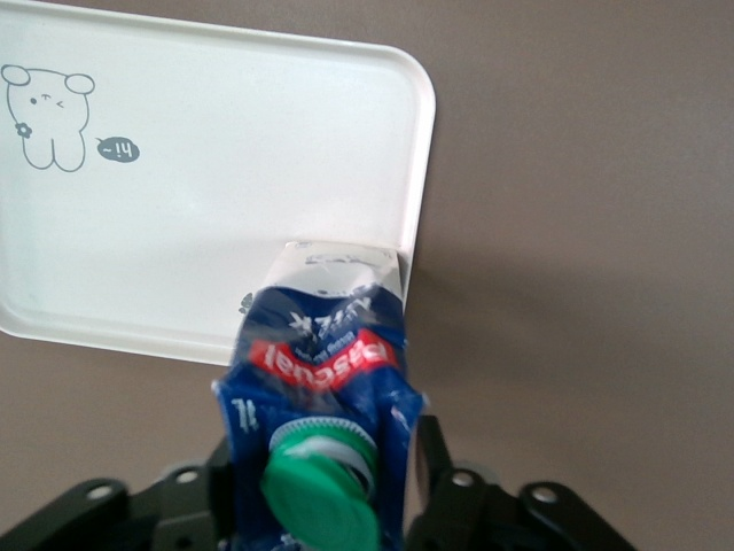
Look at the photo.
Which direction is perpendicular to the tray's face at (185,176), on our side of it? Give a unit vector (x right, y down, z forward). (-0.05, 0.26, -0.96)
